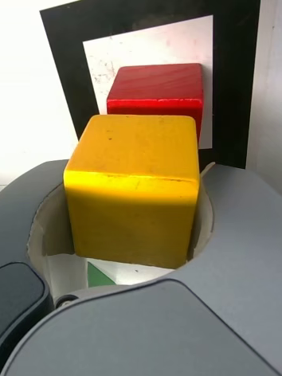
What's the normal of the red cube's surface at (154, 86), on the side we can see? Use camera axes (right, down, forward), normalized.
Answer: (-0.01, -0.77, -0.64)
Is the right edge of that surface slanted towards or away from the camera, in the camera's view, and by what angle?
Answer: 3 deg towards
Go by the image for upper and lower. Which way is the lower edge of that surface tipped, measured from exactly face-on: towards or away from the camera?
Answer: towards
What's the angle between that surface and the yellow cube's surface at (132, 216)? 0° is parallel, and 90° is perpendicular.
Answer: 86 deg
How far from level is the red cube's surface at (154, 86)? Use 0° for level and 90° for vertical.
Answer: 89 deg
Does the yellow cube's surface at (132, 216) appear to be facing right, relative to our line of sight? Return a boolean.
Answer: false
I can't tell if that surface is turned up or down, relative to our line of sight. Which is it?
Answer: down
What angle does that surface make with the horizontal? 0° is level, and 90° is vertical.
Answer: 5 deg
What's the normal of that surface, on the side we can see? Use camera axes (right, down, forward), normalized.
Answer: (-0.12, 0.58, -0.81)
